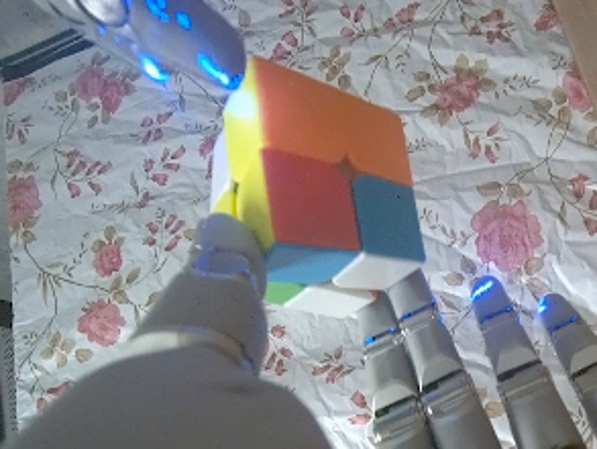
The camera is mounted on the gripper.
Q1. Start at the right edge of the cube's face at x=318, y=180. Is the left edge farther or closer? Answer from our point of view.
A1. Closer

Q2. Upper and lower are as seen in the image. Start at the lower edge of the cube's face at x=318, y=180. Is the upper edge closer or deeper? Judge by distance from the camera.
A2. Deeper

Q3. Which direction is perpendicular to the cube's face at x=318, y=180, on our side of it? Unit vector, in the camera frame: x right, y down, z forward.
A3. (0.33, -0.47, -0.82)

